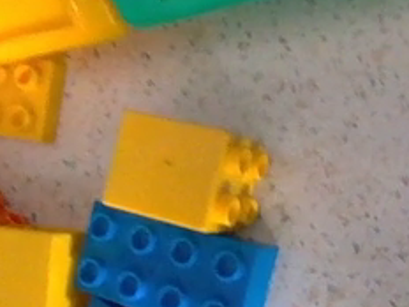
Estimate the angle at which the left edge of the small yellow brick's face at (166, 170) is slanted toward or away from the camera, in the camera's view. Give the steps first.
Normal (right, down, forward): (-0.41, -0.10, -0.91)
Result: Away from the camera by 27 degrees.
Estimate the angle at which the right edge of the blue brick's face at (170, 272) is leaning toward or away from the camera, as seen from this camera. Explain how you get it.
Normal (right, down, forward): (-0.42, -0.08, -0.91)
Result: Toward the camera by 27 degrees.
